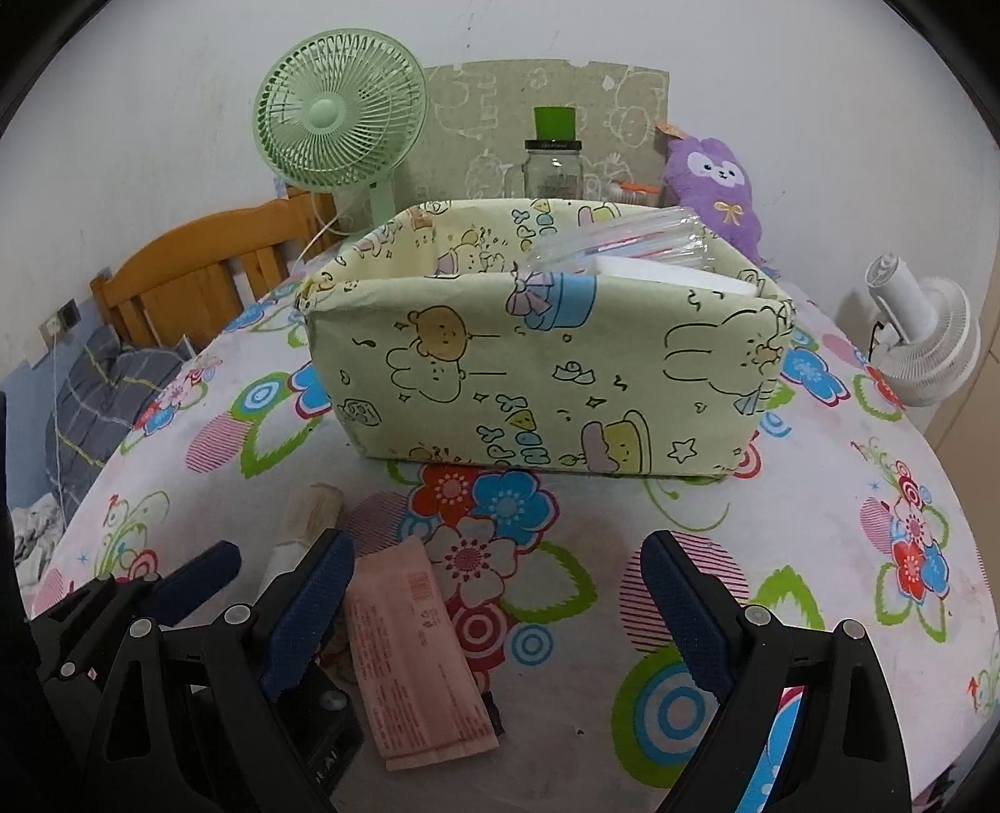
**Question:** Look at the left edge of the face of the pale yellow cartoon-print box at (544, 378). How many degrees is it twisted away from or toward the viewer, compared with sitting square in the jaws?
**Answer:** 7° away

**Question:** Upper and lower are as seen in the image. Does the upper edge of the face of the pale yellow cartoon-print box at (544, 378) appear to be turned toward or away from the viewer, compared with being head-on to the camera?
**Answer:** toward

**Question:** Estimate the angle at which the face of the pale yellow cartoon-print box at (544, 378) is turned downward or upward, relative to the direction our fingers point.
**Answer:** 31° down

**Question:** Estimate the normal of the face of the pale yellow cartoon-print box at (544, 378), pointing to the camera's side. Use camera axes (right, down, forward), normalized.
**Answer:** x=-0.11, y=0.67, z=-0.74

